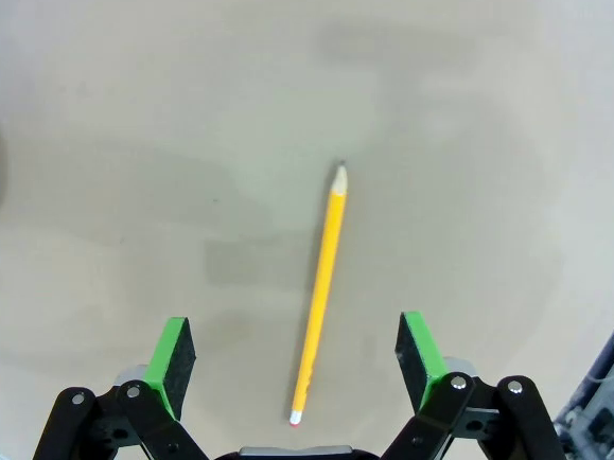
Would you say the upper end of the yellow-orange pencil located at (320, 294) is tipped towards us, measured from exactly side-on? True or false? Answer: true
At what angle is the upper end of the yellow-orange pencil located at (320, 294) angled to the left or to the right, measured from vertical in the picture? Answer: right by 10 deg
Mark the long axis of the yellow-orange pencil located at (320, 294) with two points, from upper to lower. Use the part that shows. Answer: (342, 162) and (295, 426)
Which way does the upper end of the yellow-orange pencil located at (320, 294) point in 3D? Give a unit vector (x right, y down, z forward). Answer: (0.13, -0.93, -0.34)
